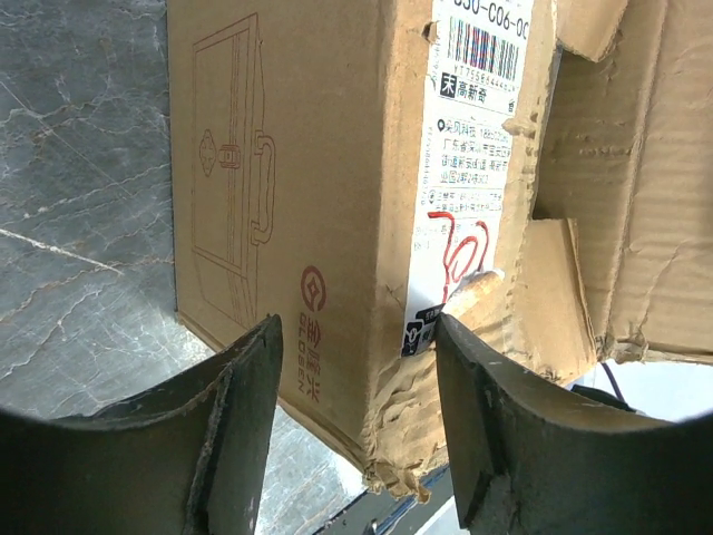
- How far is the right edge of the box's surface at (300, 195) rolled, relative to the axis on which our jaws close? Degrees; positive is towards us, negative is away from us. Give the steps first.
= Normal (right, down, forward): x=-0.79, y=0.10, z=-0.61
Line between the fingertips: x=1.00, y=-0.01, z=-0.01
Result: 51
